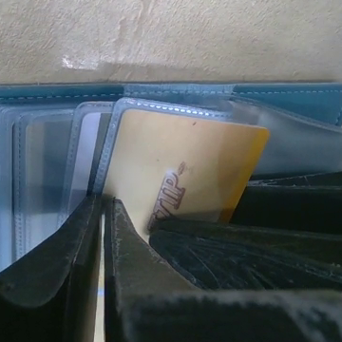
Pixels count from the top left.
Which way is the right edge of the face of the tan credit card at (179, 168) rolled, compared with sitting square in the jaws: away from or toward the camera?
away from the camera
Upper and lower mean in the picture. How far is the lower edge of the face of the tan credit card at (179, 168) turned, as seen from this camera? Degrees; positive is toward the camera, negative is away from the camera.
-34
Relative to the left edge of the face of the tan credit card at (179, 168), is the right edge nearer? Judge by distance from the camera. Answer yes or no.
no
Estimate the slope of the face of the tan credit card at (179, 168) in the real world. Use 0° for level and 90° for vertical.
10 deg
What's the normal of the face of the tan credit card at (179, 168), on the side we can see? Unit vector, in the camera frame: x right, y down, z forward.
(0.26, 0.54, -0.80)
